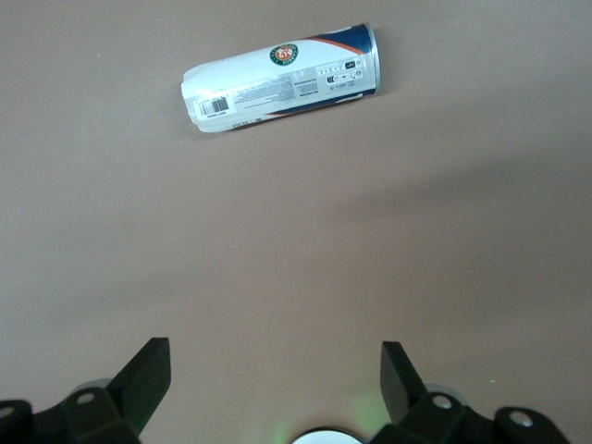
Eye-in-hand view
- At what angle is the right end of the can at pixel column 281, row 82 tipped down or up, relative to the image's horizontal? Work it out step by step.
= Ends: right column 378, row 56; left column 186, row 108
Result: up by 15°
